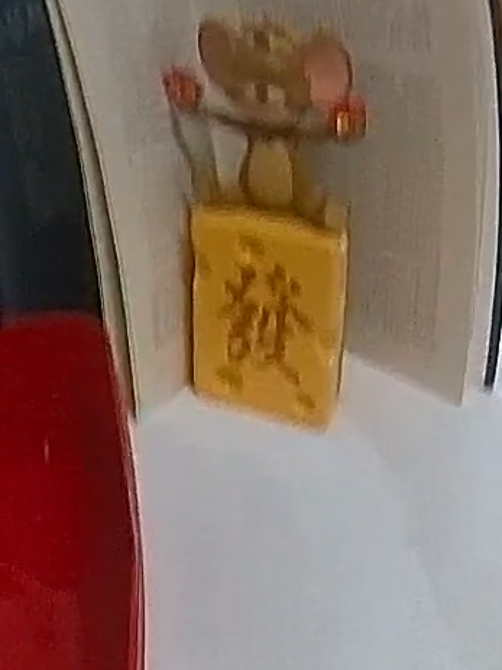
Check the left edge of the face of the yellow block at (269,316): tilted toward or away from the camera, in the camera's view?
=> away from the camera
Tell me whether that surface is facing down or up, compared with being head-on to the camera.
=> down
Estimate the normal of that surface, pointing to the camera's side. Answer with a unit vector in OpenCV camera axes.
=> (-0.24, 0.34, -0.91)
